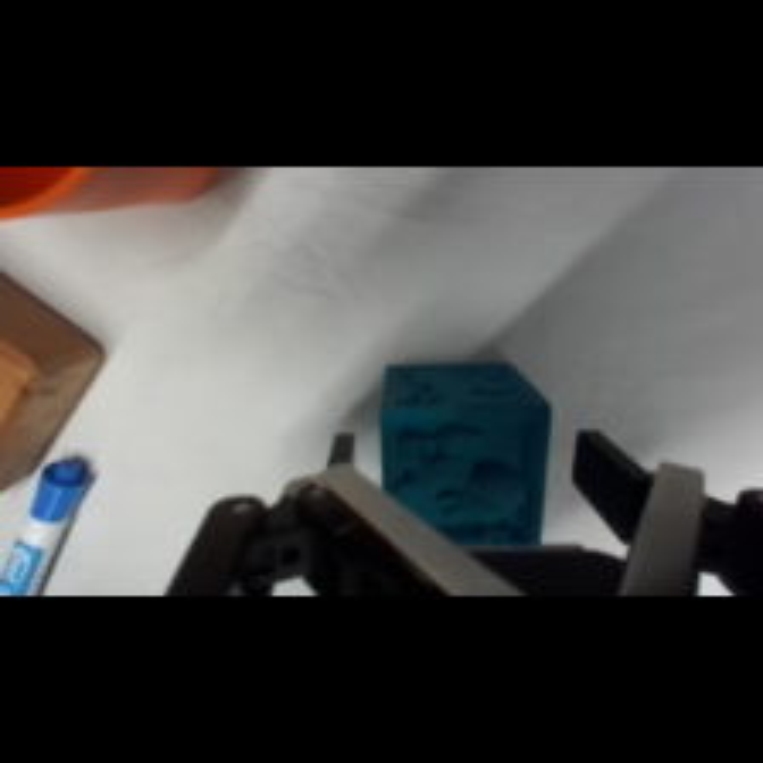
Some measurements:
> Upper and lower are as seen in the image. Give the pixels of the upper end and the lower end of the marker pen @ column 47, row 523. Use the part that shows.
column 76, row 459 and column 14, row 595
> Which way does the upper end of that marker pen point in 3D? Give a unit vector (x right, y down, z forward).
x=0.52, y=-0.83, z=-0.20
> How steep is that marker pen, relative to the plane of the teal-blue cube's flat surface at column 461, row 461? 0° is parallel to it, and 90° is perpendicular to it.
1°
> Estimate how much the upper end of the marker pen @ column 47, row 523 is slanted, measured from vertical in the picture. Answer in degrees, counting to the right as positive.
25
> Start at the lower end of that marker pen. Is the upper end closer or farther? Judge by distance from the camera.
closer
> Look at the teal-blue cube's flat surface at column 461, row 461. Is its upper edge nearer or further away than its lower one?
nearer
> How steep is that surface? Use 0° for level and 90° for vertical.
4°
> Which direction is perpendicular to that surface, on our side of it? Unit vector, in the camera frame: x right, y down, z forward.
x=-0.06, y=0.21, z=-0.98
